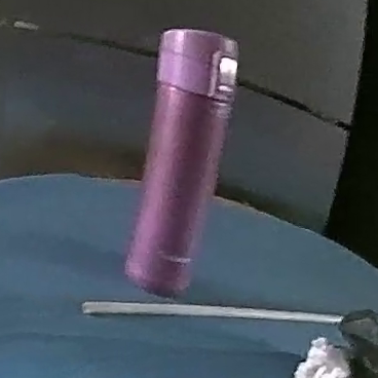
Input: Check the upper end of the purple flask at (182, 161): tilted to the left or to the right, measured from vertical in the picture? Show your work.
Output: Ends: upper (200, 28); lower (150, 293)
Result: to the right
